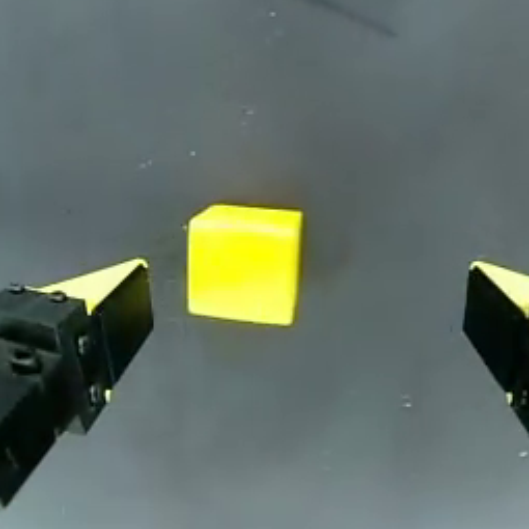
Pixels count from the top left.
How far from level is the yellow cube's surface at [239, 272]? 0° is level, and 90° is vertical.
3 deg
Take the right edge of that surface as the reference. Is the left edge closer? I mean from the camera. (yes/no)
no
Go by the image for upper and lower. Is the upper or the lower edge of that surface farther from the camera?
lower
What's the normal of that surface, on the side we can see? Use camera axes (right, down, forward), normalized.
(-0.09, 0.27, -0.96)
